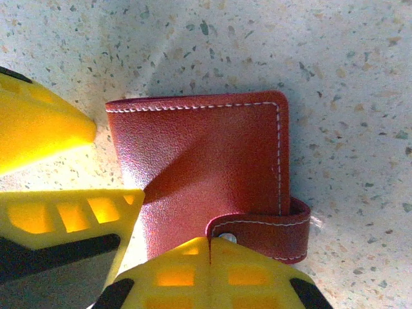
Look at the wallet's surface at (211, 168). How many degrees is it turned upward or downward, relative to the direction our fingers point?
4 degrees upward.
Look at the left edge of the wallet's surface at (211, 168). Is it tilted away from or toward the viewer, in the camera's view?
Away from the viewer.
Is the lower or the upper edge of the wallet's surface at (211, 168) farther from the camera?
The lower edge.
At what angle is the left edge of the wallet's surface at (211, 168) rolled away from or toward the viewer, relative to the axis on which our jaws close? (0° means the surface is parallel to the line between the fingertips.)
21 degrees away from the viewer.
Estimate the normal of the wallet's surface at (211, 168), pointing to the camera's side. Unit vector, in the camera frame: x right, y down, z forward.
x=-0.36, y=0.35, z=-0.86
